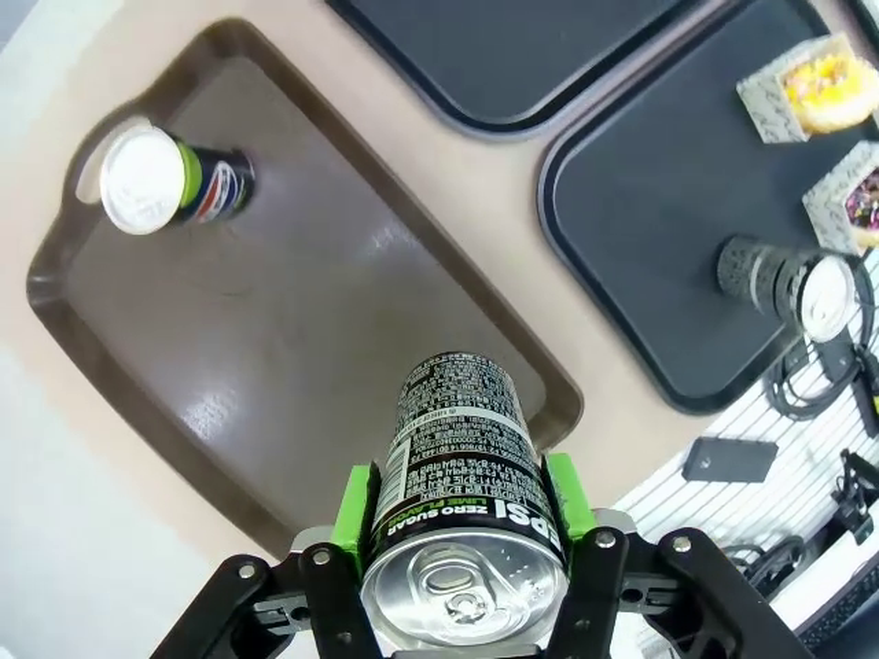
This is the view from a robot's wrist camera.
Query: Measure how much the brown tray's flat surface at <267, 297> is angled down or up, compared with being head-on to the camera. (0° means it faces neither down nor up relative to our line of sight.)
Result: 14 degrees down
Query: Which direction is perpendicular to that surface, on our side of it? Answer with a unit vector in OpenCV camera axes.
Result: (0.03, 0.29, -0.96)
